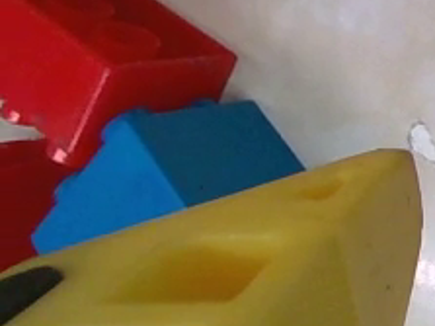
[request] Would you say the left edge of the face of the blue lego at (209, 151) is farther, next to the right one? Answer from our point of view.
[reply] No.
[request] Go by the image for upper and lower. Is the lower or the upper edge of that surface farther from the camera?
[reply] Upper.
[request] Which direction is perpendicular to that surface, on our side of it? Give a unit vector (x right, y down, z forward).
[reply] [0.44, -0.69, -0.58]
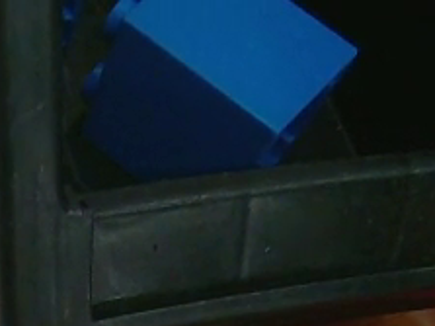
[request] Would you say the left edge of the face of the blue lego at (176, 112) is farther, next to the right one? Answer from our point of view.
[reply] Yes.
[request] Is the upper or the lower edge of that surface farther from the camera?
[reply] Lower.
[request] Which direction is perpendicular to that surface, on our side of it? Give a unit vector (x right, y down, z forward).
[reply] [-0.47, 0.50, -0.73]
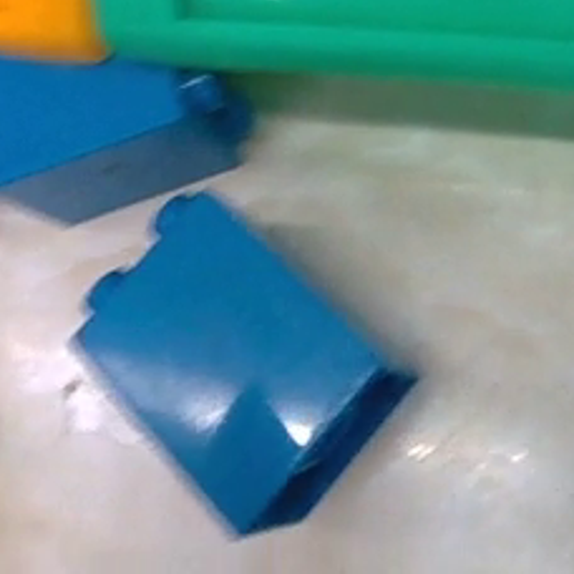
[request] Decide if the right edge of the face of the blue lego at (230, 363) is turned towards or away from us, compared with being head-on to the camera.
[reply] Towards.
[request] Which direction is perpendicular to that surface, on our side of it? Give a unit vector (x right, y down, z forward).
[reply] [-0.24, -0.12, -0.96]
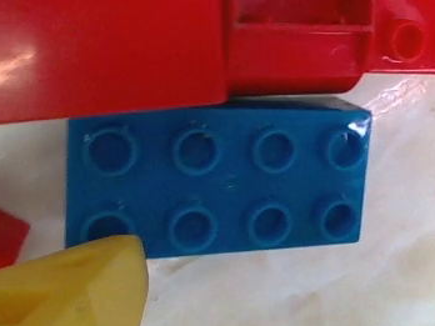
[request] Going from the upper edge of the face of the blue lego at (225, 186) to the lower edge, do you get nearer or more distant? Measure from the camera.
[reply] More distant.
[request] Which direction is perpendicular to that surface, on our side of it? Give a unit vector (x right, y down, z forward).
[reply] [0.20, 0.27, -0.94]
